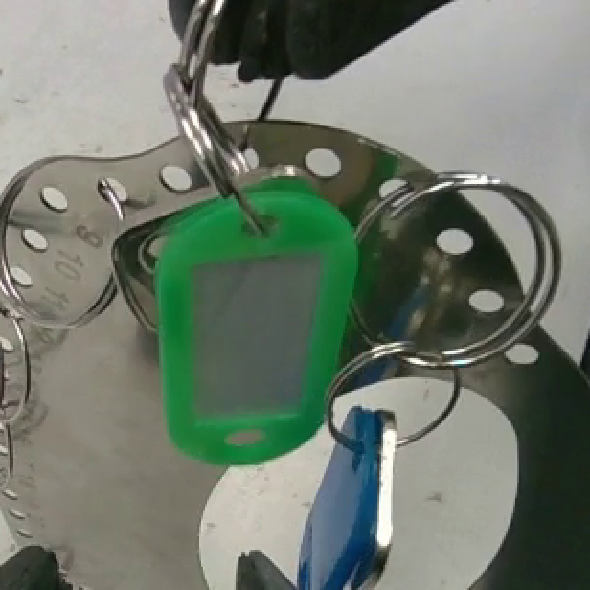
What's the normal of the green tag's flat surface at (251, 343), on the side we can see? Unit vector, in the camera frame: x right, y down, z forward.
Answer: (0.26, 0.43, -0.86)
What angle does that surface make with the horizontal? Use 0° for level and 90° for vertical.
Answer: 69 degrees
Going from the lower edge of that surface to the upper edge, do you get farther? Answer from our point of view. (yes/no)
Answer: No
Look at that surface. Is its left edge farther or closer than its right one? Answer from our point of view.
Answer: Closer
